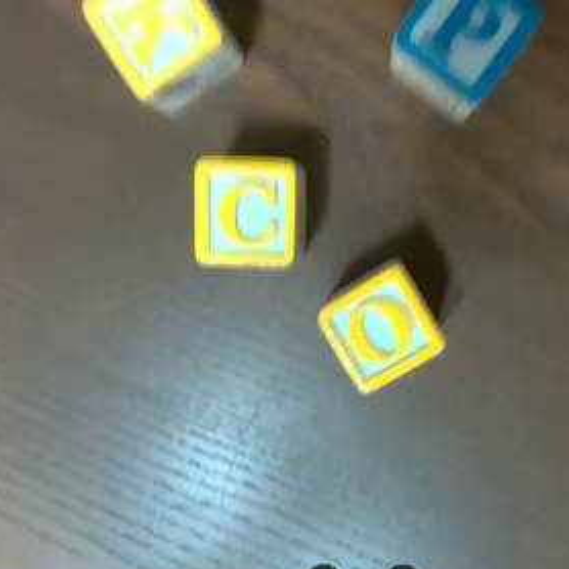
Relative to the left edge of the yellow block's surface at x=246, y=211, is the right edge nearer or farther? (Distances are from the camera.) Nearer
